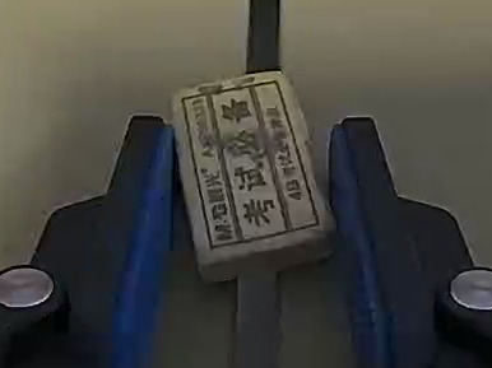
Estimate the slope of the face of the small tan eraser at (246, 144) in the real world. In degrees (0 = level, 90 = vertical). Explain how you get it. Normal (right, down, forward): x=-0.05, y=-0.33, z=-0.94
Up: x=-0.01, y=-0.36, z=-0.93
Result: 3 deg.
